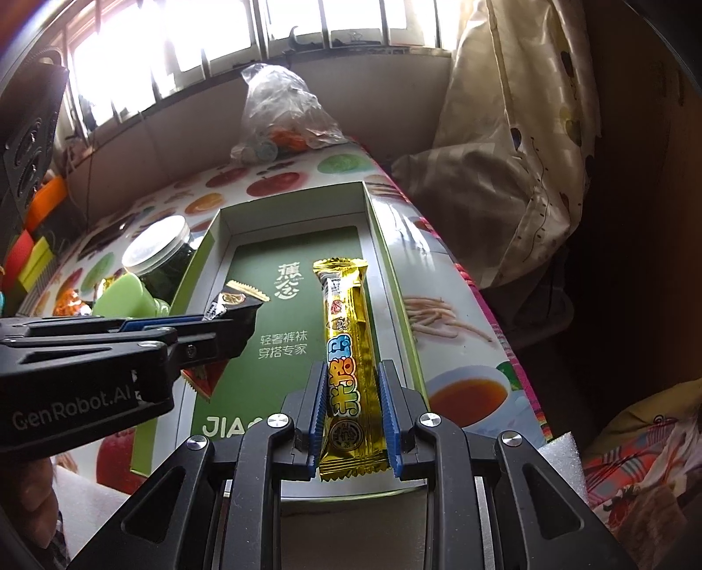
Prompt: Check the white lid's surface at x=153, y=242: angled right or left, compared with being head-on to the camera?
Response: Left.

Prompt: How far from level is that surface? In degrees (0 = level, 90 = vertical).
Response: 3°.

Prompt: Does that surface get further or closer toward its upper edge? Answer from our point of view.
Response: Further.

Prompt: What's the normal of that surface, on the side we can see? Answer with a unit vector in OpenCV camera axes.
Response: x=-0.10, y=-0.68, z=-0.72

